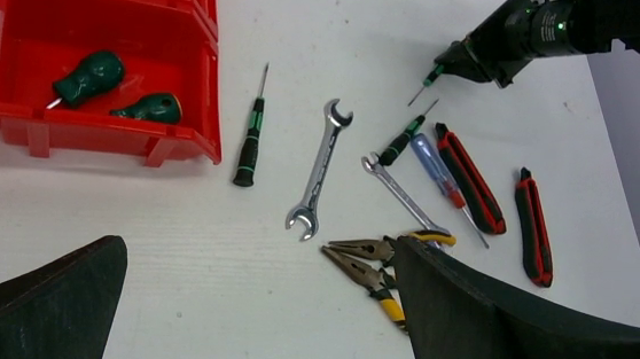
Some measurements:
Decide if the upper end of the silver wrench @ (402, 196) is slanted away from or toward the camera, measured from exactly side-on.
Toward
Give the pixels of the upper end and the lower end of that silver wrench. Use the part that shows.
(364, 156) and (442, 238)
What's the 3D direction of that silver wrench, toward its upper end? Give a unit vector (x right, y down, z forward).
[-0.69, -0.70, -0.19]
